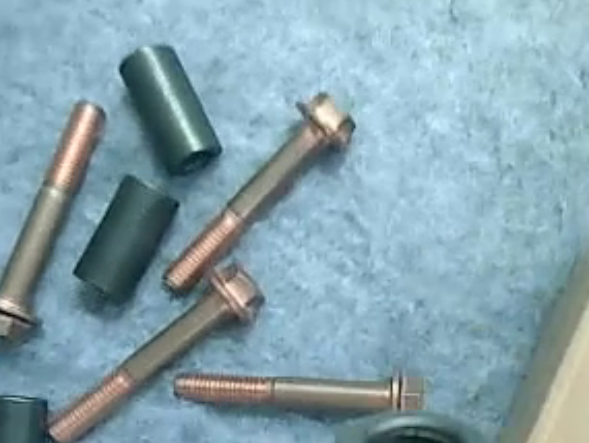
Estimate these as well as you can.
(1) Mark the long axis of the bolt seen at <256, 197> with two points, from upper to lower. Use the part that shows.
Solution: <341, 107> and <170, 287>
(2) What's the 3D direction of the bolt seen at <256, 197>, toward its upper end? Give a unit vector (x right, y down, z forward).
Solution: [0.69, -0.72, 0.02]
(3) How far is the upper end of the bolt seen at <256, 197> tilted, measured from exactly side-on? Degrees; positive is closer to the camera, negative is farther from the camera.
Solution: 0
